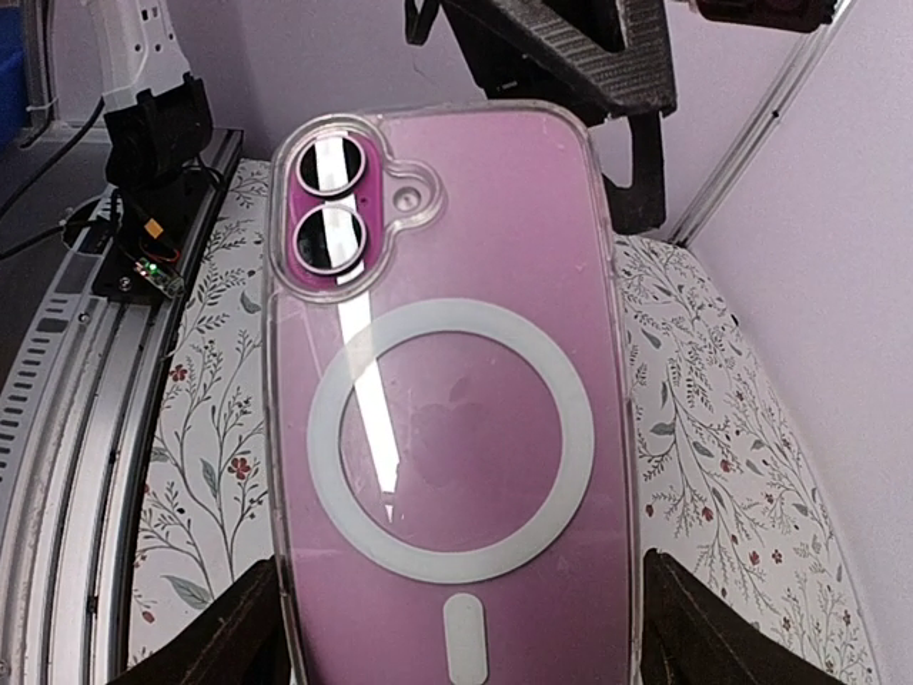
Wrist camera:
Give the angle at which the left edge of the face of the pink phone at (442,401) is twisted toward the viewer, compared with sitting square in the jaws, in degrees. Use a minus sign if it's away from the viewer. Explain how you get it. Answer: Normal (right, down, forward): x=0.00, y=-0.16, z=-0.99
Line between the fingertips: x=1.00, y=-0.02, z=-0.01
Result: 1
